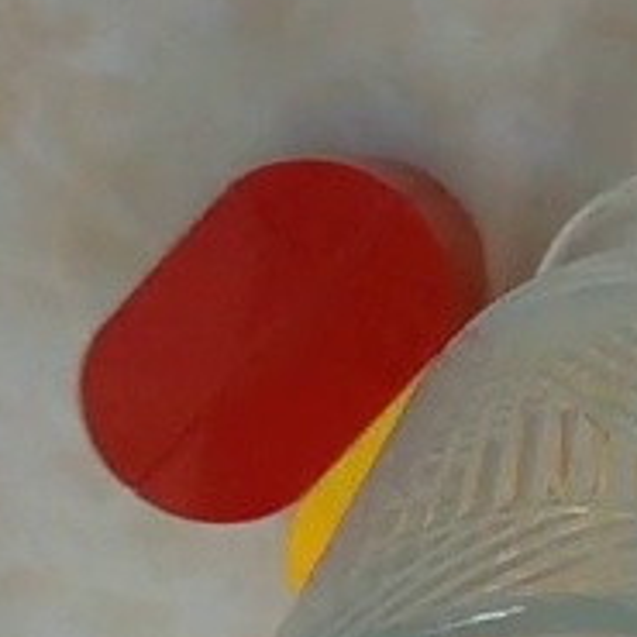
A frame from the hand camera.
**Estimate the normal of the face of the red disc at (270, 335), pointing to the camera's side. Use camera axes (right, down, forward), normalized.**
[-0.30, 0.12, -0.95]

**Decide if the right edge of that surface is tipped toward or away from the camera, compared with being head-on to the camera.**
Toward

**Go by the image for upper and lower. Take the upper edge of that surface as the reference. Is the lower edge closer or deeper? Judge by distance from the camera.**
Deeper

